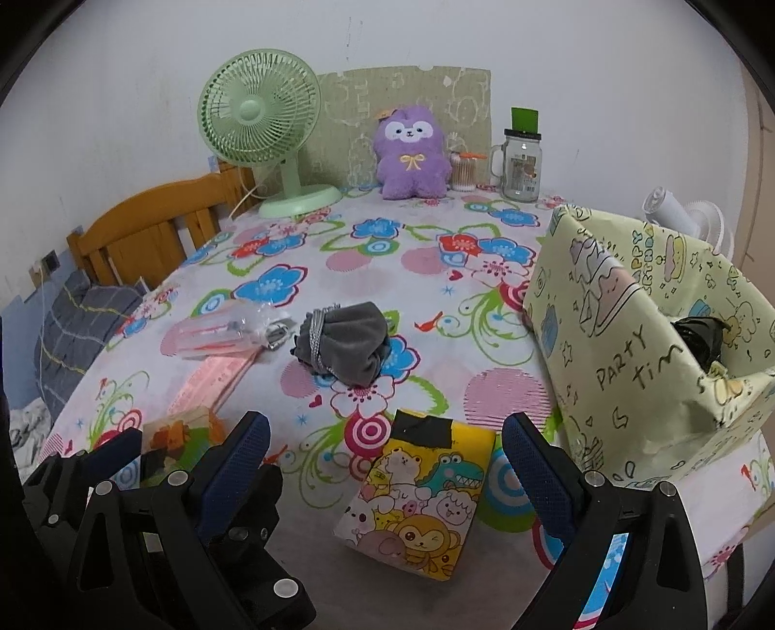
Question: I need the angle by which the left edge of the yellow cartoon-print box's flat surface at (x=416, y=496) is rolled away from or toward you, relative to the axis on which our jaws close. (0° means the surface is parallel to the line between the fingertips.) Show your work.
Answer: Normal (right, down, forward): x=-0.06, y=-0.80, z=-0.59
Line between the fingertips: x=1.00, y=0.00, z=0.01
Result: 4 degrees away

